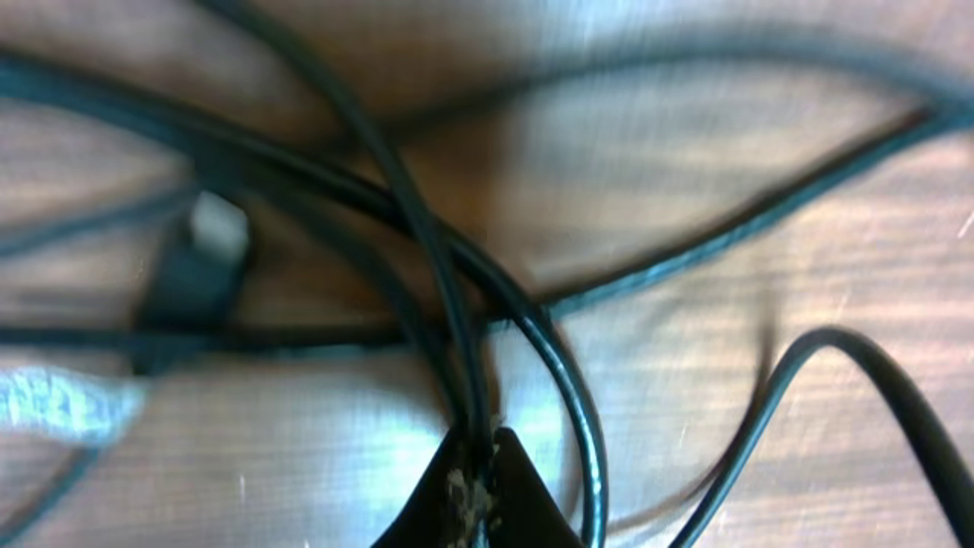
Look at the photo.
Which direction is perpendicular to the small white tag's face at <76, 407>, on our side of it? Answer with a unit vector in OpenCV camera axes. [0.10, 0.40, -0.91]
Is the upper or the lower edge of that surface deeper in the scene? lower
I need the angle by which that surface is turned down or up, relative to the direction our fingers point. up by 2°
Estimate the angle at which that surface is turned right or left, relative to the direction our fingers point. right by 6°
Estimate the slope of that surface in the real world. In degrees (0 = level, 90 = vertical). 2°
